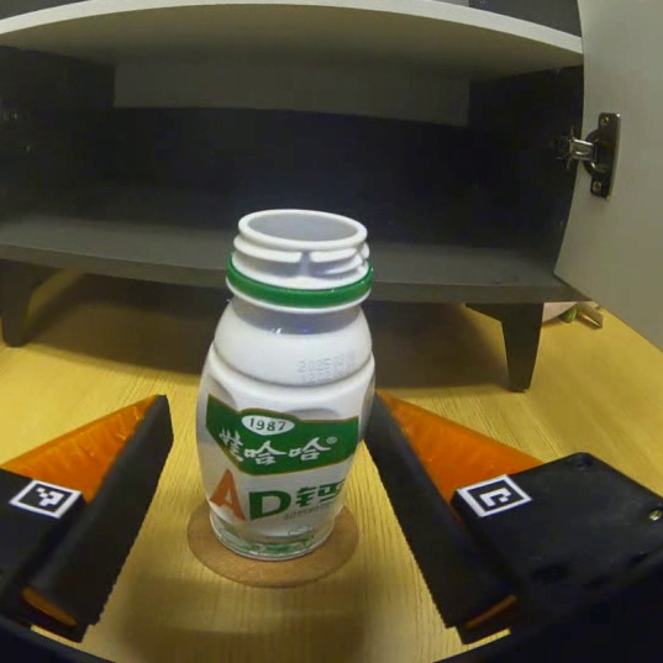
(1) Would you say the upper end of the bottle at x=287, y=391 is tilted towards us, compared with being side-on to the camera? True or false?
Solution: true
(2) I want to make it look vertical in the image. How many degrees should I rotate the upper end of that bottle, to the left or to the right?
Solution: turn it to the left by 6 degrees
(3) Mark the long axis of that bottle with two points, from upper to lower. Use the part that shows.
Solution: x=302, y=210 and x=266, y=566
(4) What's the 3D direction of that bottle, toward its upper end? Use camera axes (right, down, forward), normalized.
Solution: [0.09, -0.91, -0.40]
